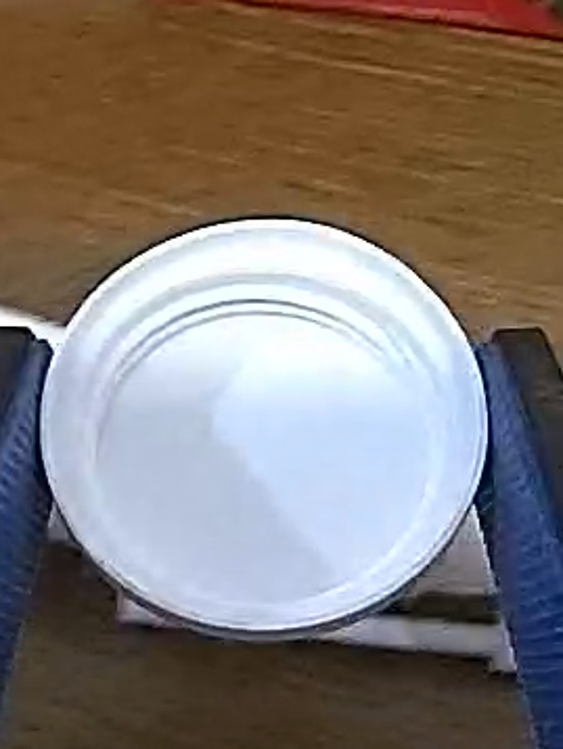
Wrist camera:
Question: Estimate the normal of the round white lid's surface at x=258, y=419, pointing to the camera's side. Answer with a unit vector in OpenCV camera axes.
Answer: (-0.05, -0.29, -0.96)

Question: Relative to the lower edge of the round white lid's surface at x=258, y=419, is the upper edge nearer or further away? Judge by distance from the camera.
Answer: Further away.

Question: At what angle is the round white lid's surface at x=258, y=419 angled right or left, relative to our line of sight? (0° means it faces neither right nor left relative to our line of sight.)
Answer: 4 degrees left.

